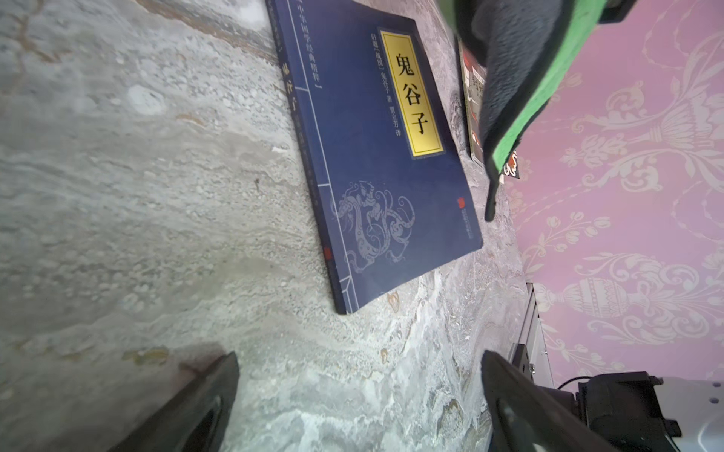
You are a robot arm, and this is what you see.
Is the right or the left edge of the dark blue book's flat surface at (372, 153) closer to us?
left
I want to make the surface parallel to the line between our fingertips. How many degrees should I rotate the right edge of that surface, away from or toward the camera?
turn it 39 degrees toward the camera
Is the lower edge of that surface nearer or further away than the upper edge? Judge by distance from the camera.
nearer
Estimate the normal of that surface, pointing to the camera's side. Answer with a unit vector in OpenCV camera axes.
[0.64, -0.14, -0.76]
